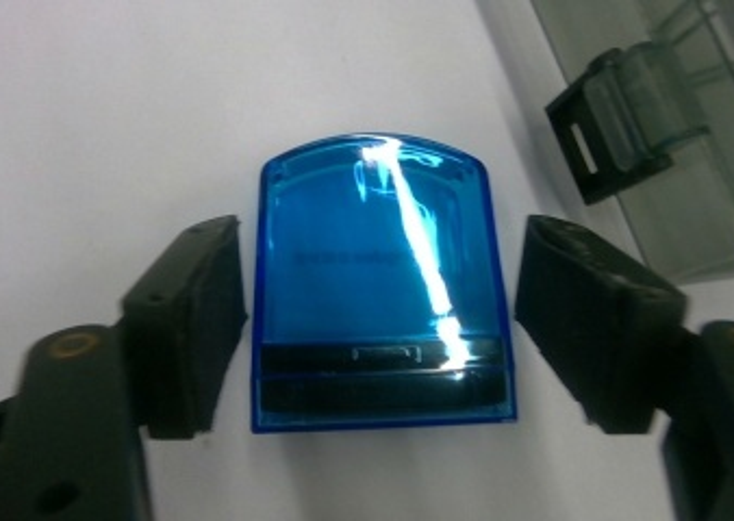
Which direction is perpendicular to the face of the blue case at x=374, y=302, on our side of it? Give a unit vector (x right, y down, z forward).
x=0.08, y=-0.23, z=-0.97
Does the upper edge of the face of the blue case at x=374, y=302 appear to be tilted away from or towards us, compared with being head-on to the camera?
Away from us
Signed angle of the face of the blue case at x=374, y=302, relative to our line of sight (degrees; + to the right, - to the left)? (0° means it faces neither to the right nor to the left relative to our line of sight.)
6
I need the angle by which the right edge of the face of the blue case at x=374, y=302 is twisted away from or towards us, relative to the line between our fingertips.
2° away from us
